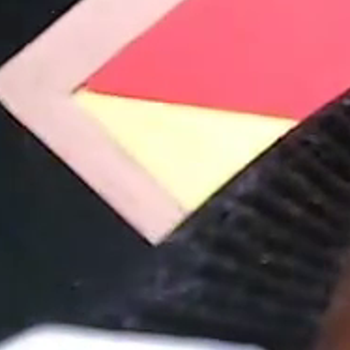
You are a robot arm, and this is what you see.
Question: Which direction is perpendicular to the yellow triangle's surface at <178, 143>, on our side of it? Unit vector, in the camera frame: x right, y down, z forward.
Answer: x=-0.30, y=0.55, z=-0.78

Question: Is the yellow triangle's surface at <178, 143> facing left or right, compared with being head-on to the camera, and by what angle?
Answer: 21° left

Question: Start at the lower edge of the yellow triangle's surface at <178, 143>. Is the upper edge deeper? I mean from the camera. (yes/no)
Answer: no

